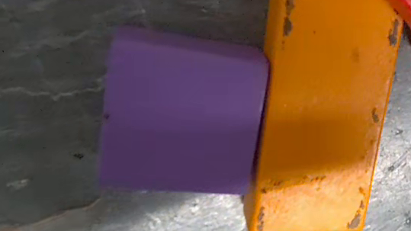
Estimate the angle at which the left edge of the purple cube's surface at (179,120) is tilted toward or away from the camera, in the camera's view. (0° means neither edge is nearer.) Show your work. Normal (right, down, forward): (0.09, 0.32, -0.94)
Result: toward by 3°
